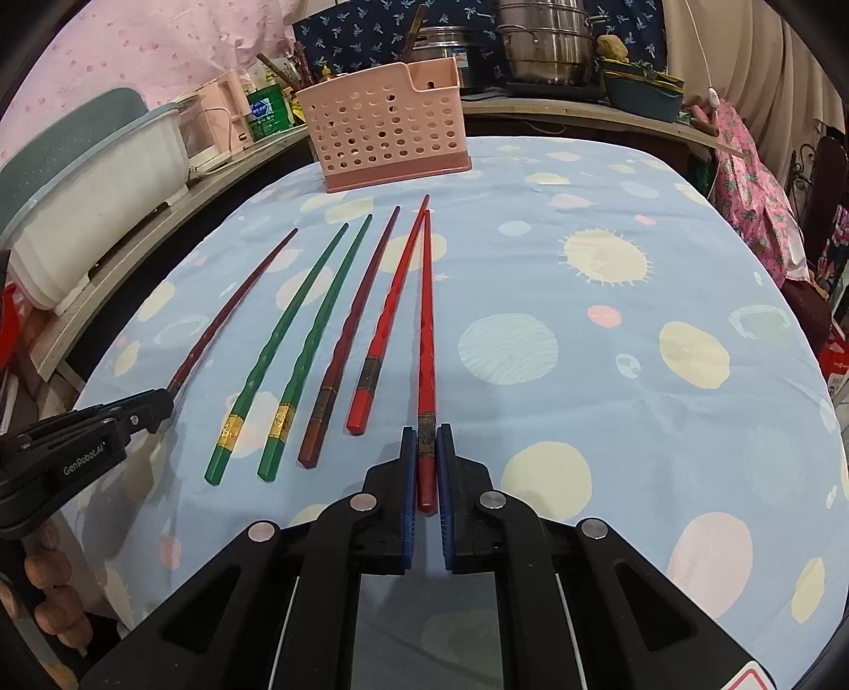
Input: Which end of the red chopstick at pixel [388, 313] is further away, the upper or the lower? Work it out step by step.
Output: Ends: lower [353, 434]; upper [428, 194]
Axis, upper to lower (right, down, forward): (-0.14, 0.74, -0.66)
Result: The upper end
